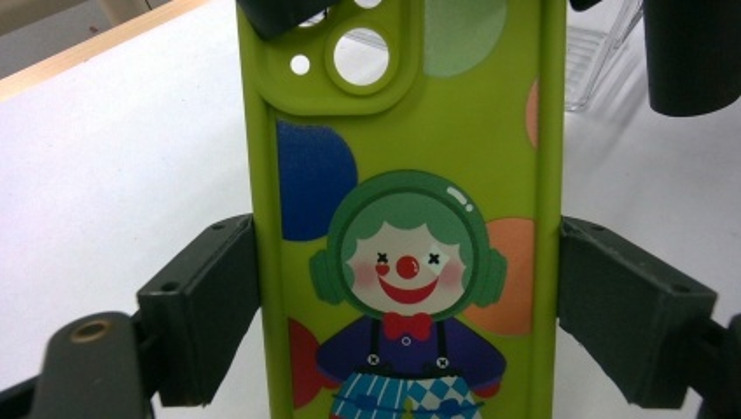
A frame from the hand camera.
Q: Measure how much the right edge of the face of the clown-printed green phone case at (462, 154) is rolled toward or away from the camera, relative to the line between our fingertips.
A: 2 degrees toward the camera
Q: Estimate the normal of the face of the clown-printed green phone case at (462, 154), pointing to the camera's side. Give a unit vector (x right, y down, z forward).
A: x=-0.04, y=0.09, z=-0.99
